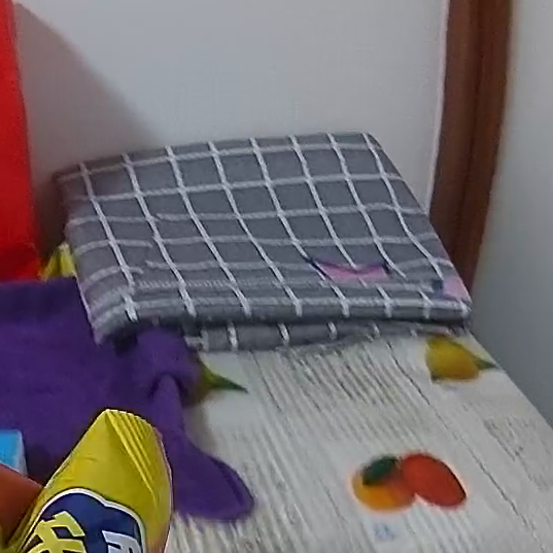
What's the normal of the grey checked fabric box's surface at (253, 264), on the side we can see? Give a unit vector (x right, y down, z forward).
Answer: x=0.21, y=-0.81, z=-0.54
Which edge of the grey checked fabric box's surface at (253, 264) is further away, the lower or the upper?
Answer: Upper
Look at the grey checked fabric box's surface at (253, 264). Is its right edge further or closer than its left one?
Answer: Further
